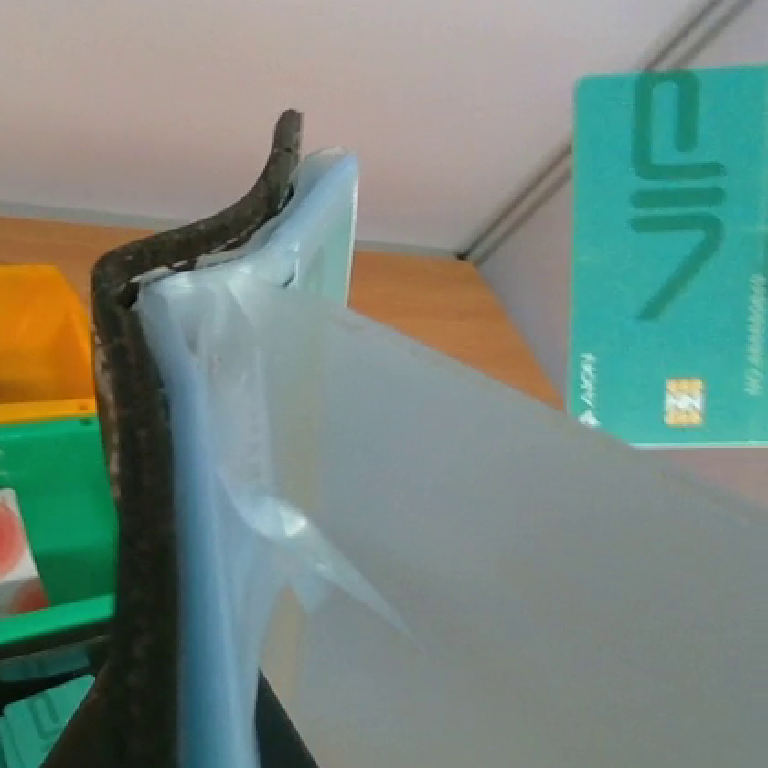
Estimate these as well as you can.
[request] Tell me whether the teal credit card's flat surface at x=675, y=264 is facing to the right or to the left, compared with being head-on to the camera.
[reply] right
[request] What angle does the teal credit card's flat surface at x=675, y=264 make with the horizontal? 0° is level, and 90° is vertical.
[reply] 49 degrees
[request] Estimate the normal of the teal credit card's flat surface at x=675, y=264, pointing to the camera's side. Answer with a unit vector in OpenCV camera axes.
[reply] (0.17, 0.01, -0.99)
